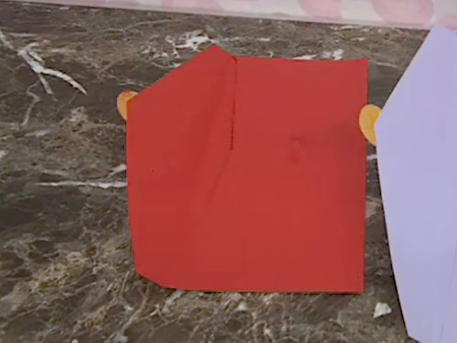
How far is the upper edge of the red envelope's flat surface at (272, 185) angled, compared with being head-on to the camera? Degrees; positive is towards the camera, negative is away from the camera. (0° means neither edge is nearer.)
-45

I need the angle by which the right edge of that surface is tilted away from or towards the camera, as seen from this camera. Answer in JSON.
{"direction": "towards", "degrees": 2}

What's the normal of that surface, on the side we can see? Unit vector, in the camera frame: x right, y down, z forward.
[-0.06, -0.72, -0.69]

